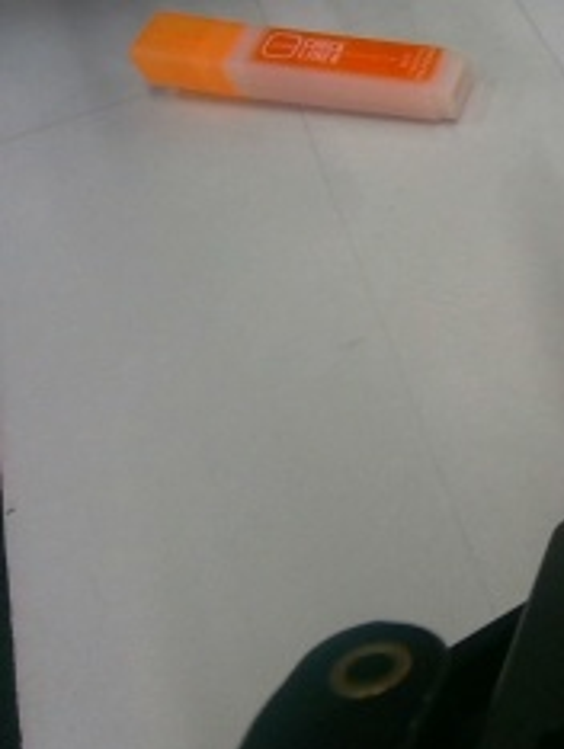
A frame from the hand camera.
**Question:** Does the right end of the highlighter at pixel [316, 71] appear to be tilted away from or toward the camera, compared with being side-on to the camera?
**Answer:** Toward the camera

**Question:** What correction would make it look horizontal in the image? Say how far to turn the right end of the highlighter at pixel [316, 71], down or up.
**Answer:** Turn it 4 degrees up

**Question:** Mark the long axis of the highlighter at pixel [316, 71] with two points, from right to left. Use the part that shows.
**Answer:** [470, 82] and [132, 56]

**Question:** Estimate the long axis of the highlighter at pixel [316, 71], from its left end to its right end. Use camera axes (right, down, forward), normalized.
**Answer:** [0.83, 0.10, -0.55]

